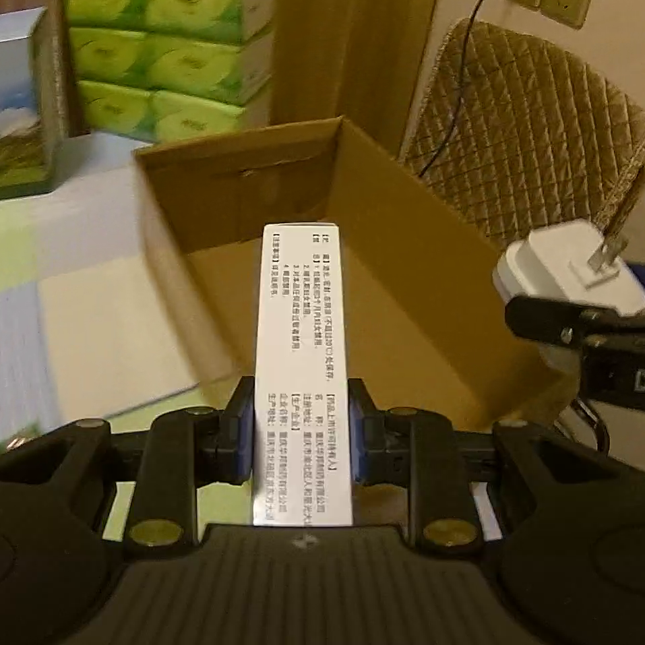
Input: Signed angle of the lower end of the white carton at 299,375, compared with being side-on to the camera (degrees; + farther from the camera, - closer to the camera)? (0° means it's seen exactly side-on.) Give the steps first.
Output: Ends: lower 300,526; upper 299,223
Axis, upper to lower (right, down, forward): [0.03, 0.86, -0.51]
Result: -27
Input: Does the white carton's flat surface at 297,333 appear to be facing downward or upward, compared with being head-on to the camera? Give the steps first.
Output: Normal (right, down, forward): [0.03, -0.53, -0.85]
Result: up
